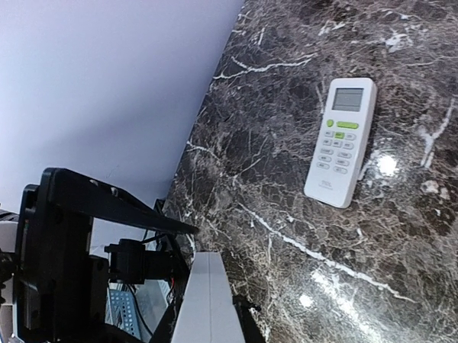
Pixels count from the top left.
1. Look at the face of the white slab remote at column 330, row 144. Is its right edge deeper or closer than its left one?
Closer.
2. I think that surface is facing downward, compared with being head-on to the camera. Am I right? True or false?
False.
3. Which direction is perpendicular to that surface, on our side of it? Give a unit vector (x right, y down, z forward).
x=-0.80, y=-0.20, z=-0.57
